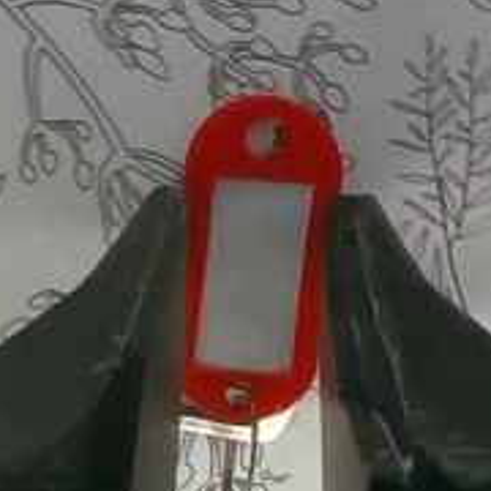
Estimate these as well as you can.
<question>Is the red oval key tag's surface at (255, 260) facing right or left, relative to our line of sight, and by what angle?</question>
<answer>6° right.</answer>
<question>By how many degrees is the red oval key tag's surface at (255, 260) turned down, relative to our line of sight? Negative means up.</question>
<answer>23</answer>
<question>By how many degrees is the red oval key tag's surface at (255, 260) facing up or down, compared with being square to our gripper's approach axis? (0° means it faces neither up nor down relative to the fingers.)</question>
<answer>36° up.</answer>
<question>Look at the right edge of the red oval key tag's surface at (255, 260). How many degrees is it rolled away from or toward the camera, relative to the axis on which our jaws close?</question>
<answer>6° away.</answer>
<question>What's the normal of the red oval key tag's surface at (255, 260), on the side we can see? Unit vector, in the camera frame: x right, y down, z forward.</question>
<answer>[0.08, 0.38, -0.92]</answer>
